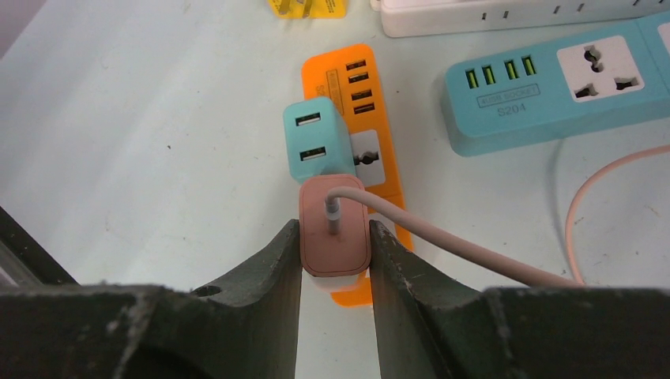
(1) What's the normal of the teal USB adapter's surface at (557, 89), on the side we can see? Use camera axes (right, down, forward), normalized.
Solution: (-0.23, -0.24, -0.94)
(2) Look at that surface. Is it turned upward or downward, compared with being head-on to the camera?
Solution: up
